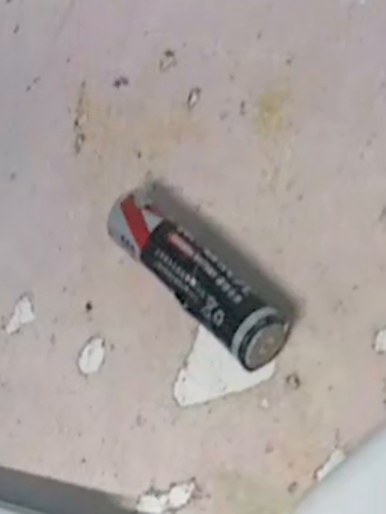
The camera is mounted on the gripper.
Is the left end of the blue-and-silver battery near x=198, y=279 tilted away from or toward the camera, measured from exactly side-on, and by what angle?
37 degrees away
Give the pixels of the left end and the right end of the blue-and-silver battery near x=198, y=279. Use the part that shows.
x=116, y=204 and x=278, y=353
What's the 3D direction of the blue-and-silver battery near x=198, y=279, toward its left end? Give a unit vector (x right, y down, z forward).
(-0.62, -0.50, 0.61)
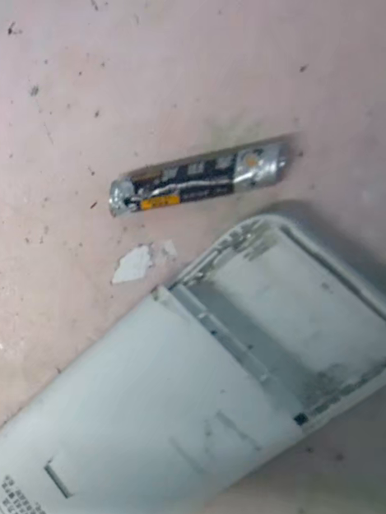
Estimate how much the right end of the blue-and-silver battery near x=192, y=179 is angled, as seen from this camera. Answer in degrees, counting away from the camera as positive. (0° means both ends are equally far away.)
-7
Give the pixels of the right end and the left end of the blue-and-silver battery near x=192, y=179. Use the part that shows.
x=288, y=157 and x=109, y=198
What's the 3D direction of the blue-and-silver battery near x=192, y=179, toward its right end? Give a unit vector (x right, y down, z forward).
(0.99, -0.05, -0.12)
